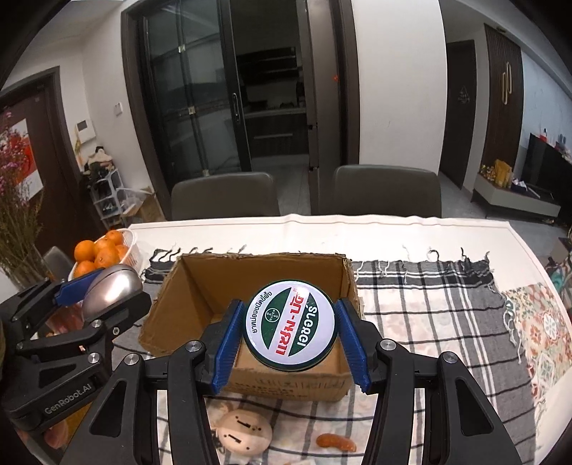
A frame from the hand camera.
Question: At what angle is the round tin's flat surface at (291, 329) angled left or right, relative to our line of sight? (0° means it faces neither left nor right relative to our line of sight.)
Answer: 1° left

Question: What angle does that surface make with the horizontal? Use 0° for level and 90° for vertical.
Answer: 16°

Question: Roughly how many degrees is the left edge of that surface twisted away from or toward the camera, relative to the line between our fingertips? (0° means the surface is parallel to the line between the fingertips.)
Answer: 2° away from the camera

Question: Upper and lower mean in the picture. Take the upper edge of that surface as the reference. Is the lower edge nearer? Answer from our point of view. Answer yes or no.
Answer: yes

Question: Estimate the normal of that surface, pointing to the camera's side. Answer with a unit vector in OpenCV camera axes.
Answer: [-0.04, -0.62, -0.78]

